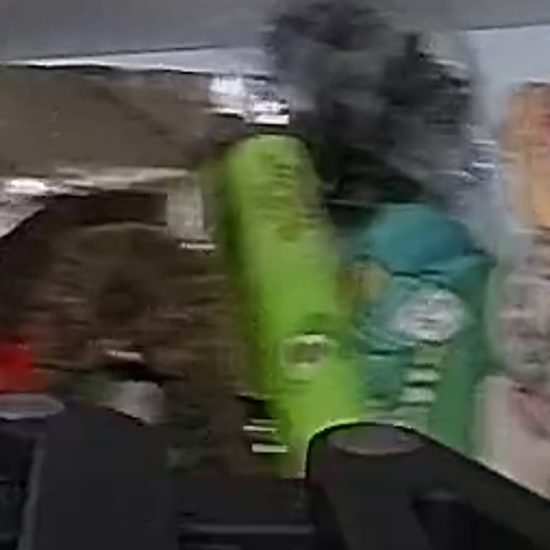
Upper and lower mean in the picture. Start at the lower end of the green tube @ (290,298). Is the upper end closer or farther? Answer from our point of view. Farther
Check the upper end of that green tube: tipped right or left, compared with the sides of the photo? Left
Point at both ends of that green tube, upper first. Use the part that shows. (256,133) and (321,462)
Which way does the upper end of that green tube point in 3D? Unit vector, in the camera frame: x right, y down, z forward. [-0.15, -0.71, 0.69]
